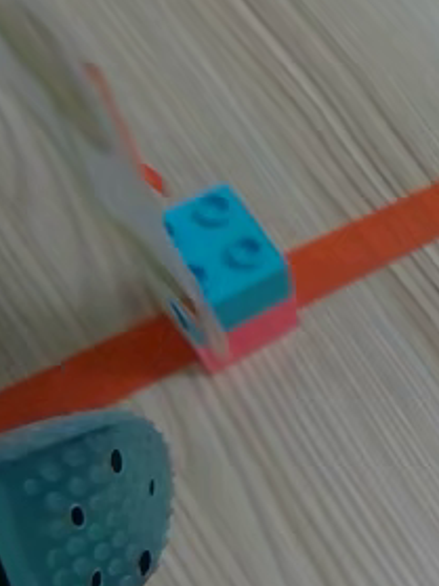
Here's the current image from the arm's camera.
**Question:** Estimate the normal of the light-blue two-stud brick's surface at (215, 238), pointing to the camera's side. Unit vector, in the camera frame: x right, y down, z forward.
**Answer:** [-0.10, -0.44, -0.89]

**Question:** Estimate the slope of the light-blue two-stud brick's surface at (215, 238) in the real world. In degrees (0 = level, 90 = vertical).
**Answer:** 4°

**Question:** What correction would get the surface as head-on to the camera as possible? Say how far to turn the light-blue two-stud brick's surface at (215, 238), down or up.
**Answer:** Turn it down by 30°

